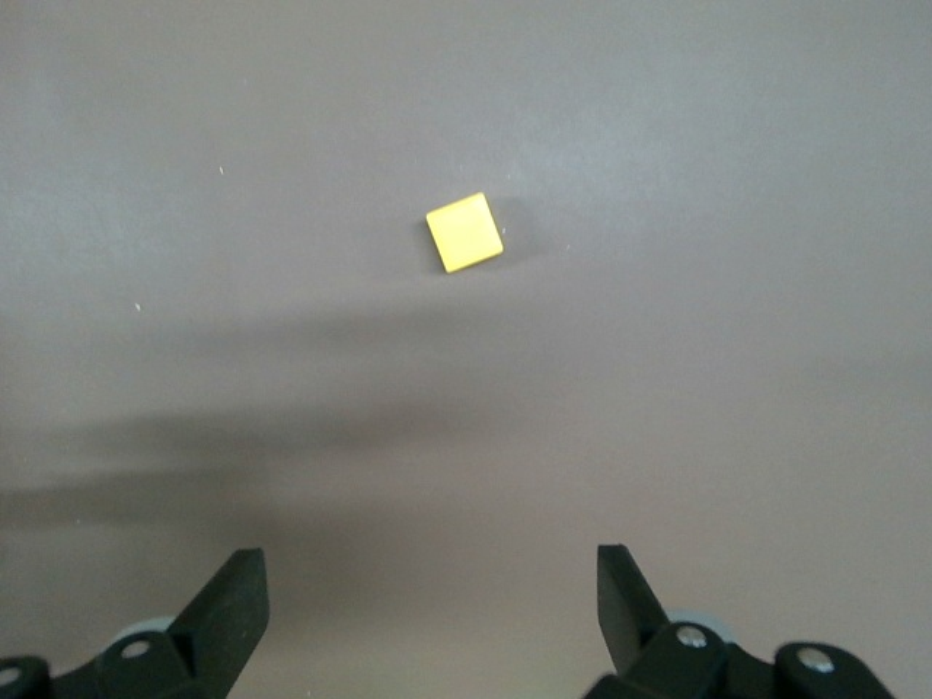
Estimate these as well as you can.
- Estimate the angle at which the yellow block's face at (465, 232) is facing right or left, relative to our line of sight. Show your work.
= Normal (right, down, forward): x=-0.03, y=0.18, z=-0.98
Result: left by 2°
